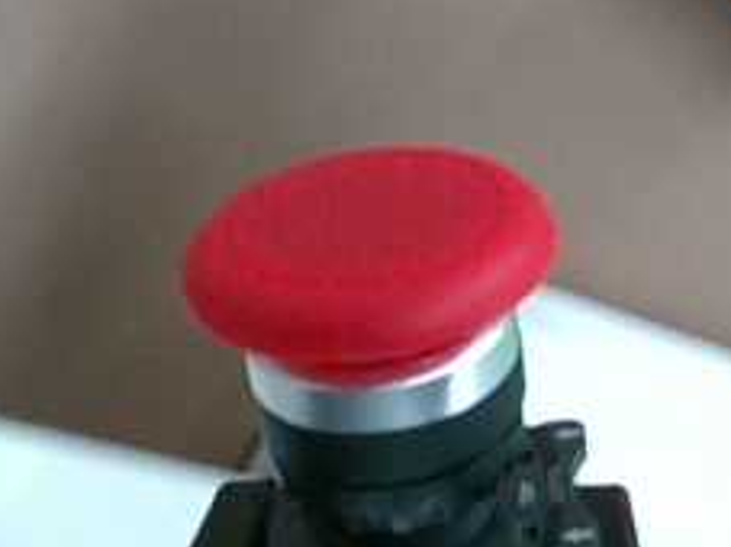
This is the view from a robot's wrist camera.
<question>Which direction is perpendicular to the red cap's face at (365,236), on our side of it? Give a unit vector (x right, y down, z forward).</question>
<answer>(-0.11, -0.82, -0.56)</answer>
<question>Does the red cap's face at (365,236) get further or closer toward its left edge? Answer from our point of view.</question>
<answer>Further.</answer>
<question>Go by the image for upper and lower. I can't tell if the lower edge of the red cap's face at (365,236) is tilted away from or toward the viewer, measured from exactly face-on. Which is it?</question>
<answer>Toward.</answer>
